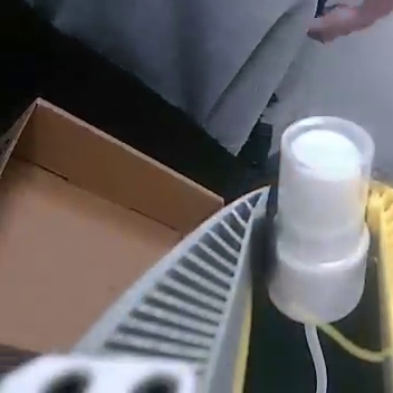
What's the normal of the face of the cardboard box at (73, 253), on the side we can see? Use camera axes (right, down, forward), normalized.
[0.62, -0.51, -0.60]
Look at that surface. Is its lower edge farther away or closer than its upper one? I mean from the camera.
closer
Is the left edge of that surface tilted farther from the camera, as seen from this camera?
no
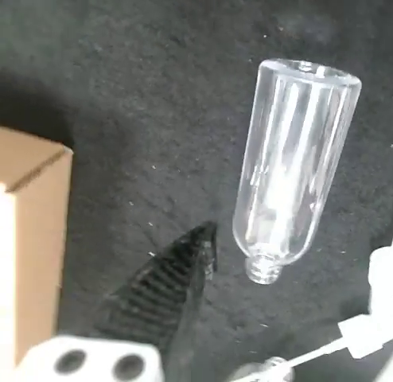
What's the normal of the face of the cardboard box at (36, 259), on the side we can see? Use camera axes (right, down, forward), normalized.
[0.97, 0.25, -0.05]
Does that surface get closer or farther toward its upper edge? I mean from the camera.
closer
